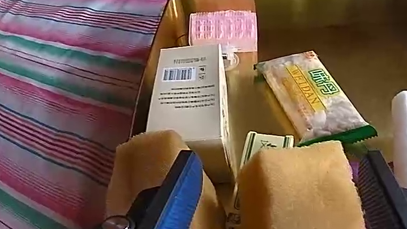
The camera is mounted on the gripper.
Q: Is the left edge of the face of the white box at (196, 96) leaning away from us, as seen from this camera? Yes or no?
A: yes
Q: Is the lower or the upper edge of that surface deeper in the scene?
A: the upper edge
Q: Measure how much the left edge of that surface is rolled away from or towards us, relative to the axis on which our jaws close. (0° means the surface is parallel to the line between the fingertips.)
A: 0°
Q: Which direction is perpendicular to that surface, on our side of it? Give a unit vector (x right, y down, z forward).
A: x=-0.14, y=-0.67, z=-0.73
